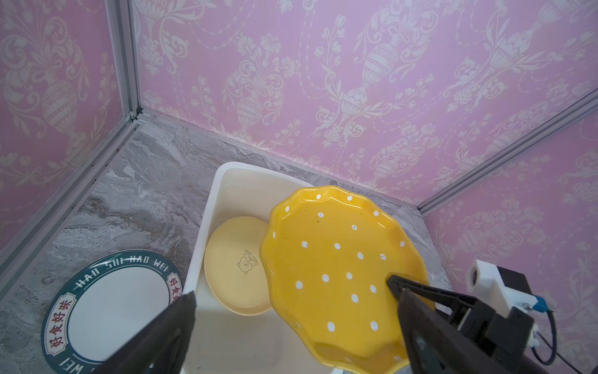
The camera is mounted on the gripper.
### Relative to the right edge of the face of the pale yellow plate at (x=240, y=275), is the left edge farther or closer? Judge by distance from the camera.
Closer.

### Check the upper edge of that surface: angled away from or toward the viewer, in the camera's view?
Away.

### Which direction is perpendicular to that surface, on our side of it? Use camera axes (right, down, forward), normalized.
[0.55, -0.49, -0.68]

